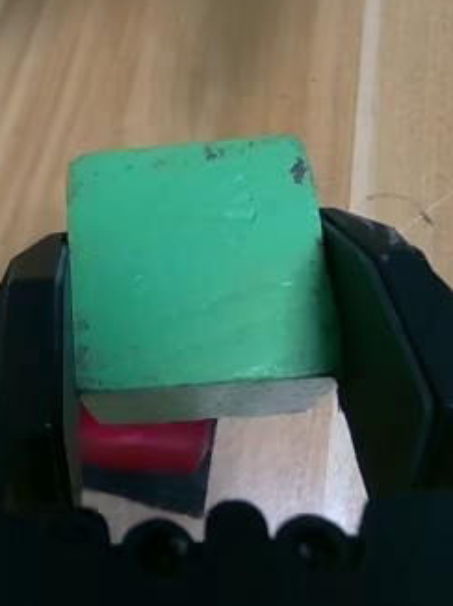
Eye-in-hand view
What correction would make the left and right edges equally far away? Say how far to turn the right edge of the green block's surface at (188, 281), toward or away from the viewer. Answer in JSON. {"turn": "none", "degrees": 0}
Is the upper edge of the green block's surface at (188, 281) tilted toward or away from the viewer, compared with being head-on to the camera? Away
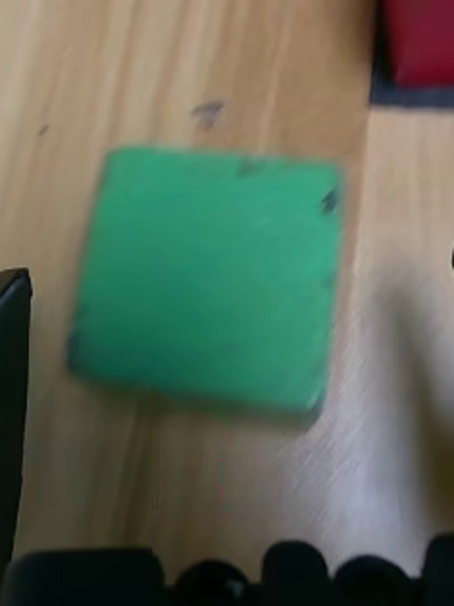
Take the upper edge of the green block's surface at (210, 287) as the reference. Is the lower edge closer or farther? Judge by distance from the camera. Closer
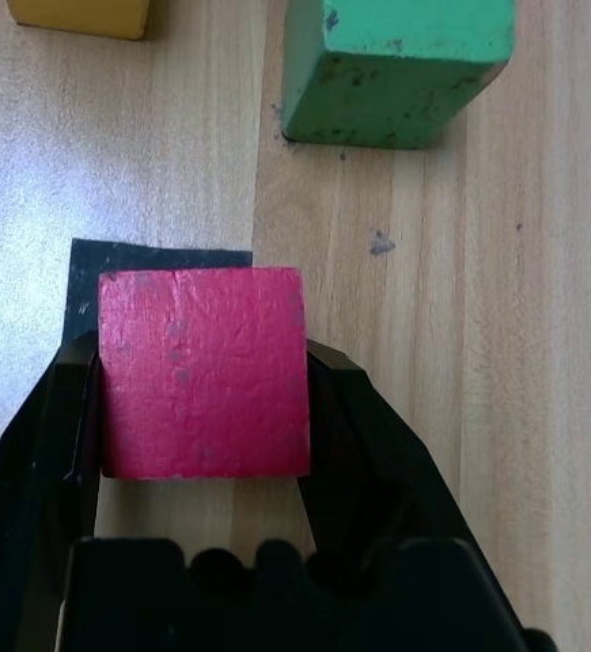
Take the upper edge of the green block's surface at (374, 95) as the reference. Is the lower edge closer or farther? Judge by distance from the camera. Farther
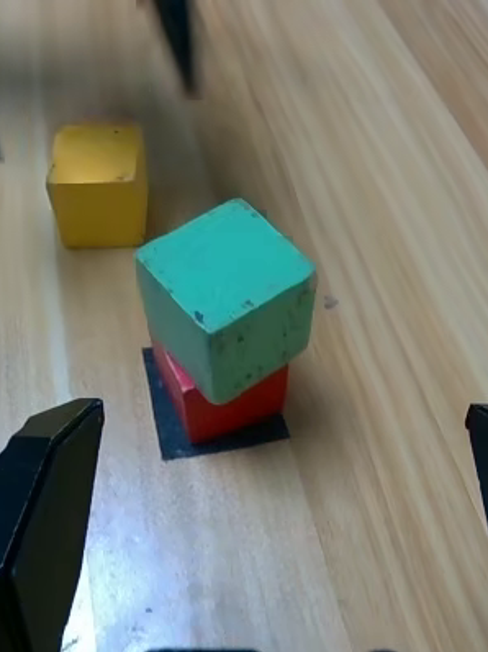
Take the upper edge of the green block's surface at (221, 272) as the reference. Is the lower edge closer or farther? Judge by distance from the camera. Closer
